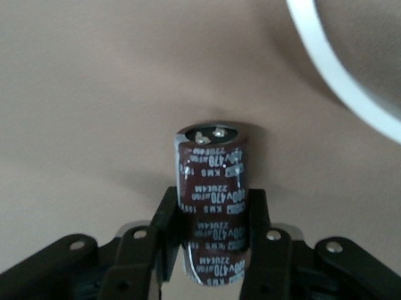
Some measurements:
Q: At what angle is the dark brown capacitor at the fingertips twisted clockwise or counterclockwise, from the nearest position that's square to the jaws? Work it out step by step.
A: Ends: upper x=211, y=122; lower x=215, y=286
Axis, lower to upper (right, down, forward): (-0.03, -0.97, -0.24)
Fingers: (0.10, -0.26, 0.96)
Result: 0 deg
